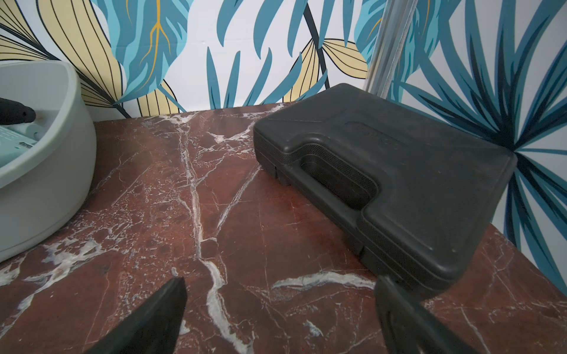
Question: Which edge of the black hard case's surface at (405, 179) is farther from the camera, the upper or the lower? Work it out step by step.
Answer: Normal (right, down, forward): [0.00, -0.69, -0.72]
Result: upper

